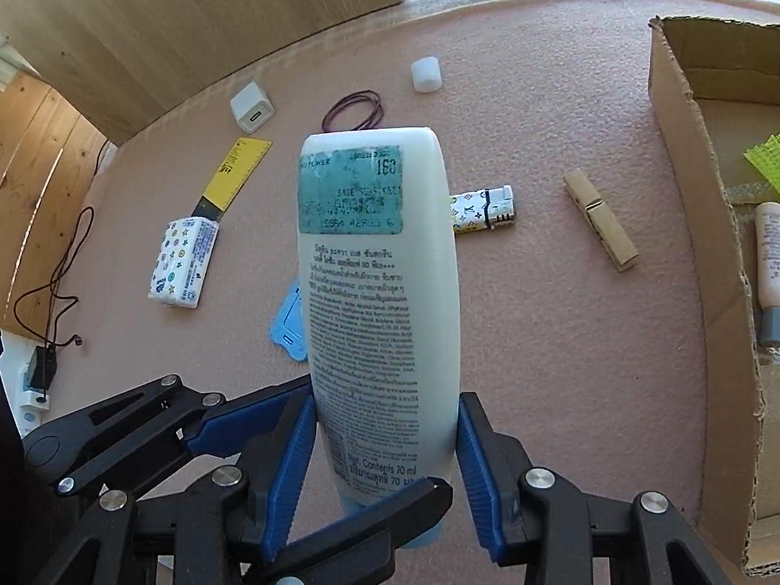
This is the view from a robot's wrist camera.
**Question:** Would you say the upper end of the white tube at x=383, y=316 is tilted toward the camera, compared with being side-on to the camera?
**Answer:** Yes.

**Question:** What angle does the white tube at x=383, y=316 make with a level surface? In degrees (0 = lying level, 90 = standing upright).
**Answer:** 33°.

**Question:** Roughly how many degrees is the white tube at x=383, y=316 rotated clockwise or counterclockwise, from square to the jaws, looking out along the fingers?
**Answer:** Counterclockwise by 5°.

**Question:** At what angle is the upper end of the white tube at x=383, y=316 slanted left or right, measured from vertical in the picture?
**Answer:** Left by 5°.

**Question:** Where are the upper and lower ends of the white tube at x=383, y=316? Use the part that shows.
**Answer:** x=366, y=129 and x=401, y=503

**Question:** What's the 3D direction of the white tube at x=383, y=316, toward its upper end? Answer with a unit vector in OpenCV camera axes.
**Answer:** (-0.08, -0.96, -0.28)

